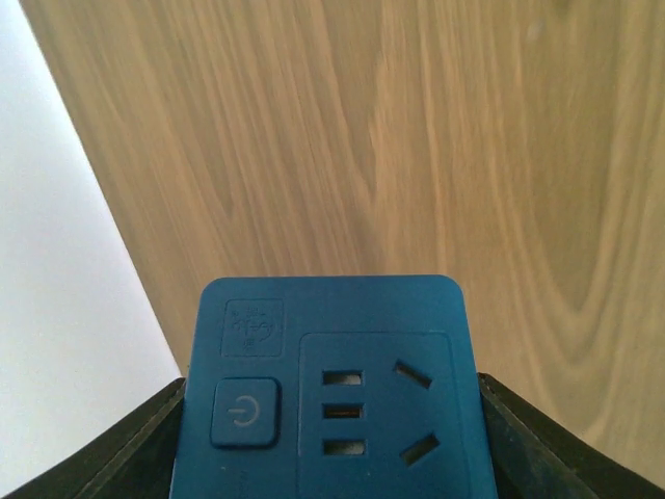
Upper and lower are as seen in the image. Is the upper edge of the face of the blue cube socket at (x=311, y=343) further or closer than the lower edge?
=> further
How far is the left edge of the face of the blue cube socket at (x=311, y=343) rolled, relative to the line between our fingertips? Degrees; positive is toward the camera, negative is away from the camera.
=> 1
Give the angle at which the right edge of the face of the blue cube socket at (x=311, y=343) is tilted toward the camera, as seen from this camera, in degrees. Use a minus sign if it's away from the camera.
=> 3
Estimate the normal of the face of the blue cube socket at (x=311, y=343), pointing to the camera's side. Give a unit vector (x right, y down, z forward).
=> (0.00, -0.49, -0.87)
